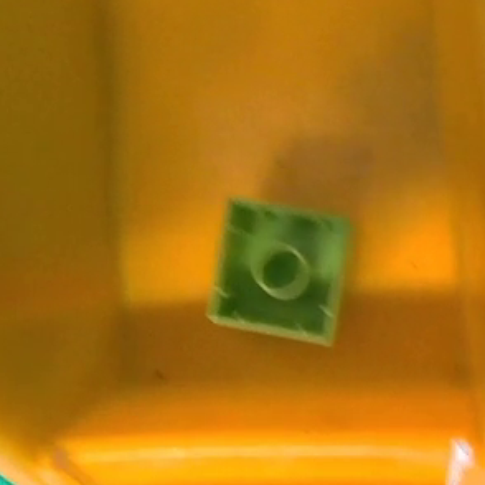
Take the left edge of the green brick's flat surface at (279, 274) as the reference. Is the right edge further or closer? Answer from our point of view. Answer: Closer.
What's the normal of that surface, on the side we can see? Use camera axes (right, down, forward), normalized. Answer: x=-0.24, y=-0.10, z=-0.96
